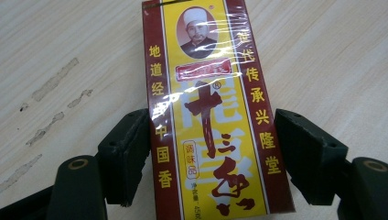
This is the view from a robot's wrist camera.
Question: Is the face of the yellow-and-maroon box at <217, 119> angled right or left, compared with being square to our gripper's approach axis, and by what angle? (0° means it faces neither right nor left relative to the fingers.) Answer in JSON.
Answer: {"direction": "left", "degrees": 2}

